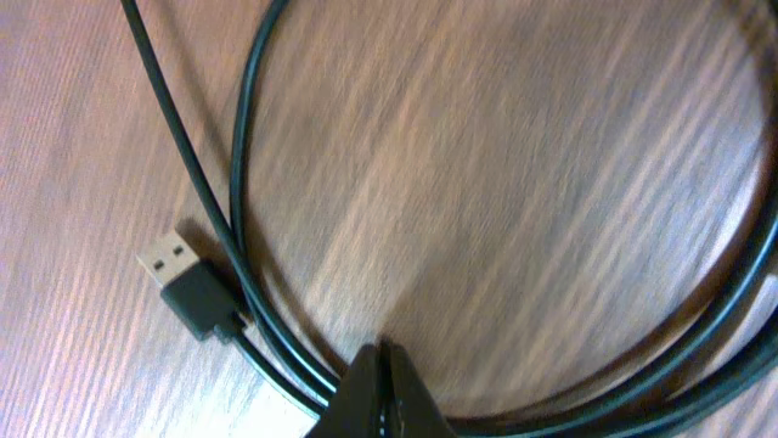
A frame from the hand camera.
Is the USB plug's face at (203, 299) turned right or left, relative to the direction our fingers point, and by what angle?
Right by 5°.
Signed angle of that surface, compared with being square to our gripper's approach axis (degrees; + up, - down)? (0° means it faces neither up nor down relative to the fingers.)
34
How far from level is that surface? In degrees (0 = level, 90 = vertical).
21°.
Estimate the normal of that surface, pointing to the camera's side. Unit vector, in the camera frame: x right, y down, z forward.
(0.08, -0.17, -0.98)
